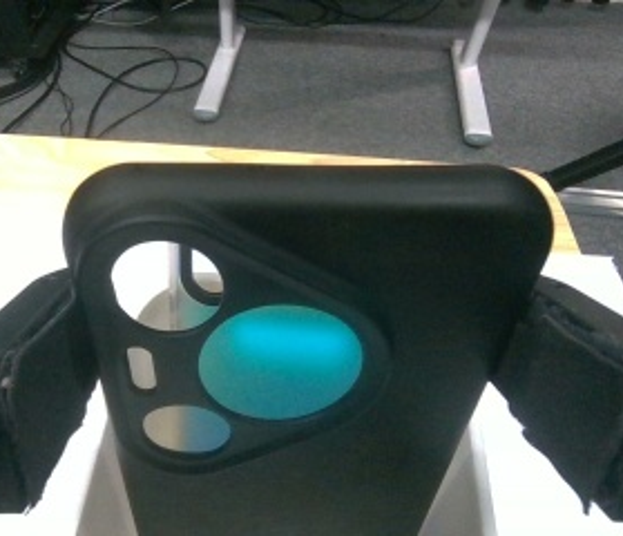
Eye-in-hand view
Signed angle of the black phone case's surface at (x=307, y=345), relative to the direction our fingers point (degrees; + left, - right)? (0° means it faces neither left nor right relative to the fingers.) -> 2
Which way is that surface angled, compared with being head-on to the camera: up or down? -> down
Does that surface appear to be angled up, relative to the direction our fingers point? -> no
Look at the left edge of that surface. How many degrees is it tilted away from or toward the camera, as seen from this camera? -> 6° toward
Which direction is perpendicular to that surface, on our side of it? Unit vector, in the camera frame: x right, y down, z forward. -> x=0.10, y=0.47, z=-0.88
